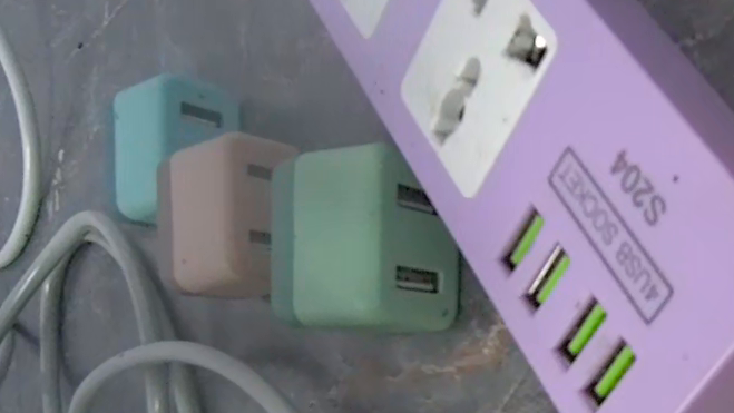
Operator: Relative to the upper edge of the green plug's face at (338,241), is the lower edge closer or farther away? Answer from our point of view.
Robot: closer
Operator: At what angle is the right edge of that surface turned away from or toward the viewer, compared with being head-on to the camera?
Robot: 57 deg toward
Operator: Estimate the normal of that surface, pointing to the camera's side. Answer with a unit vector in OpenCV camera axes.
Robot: x=-0.81, y=-0.15, z=-0.56
